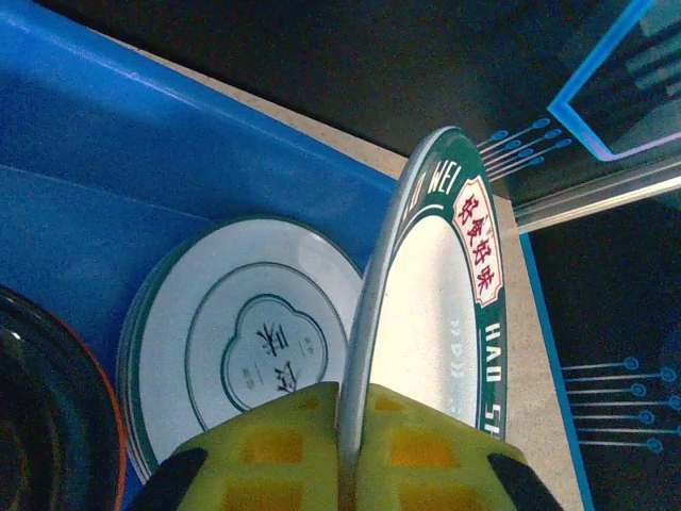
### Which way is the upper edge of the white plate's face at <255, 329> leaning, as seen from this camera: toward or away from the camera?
away

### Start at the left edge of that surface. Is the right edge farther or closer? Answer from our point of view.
farther

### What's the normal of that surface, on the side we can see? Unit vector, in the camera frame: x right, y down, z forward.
[0.71, -0.26, -0.66]

